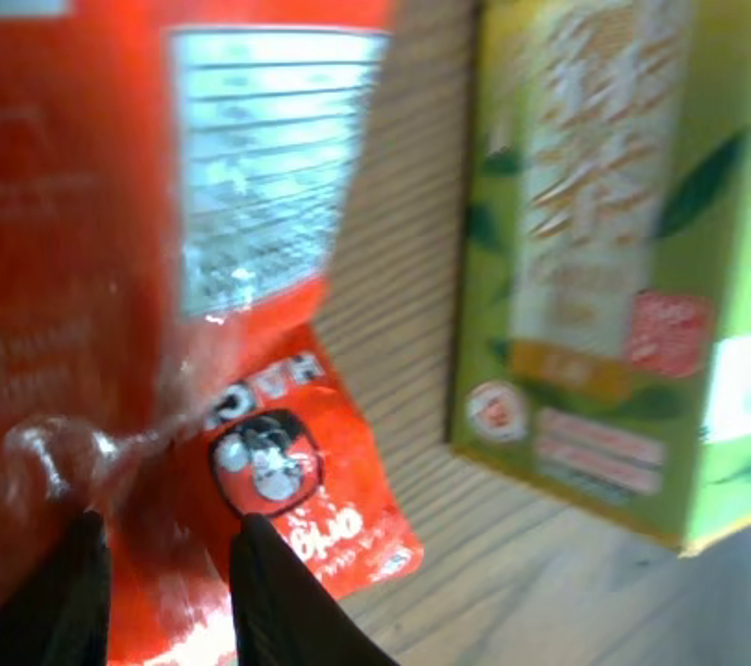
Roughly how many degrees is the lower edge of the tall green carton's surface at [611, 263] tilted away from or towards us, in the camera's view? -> 3 deg away
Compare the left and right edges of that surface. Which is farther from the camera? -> left
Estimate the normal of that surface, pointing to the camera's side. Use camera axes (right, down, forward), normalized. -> (-0.74, 0.11, -0.66)
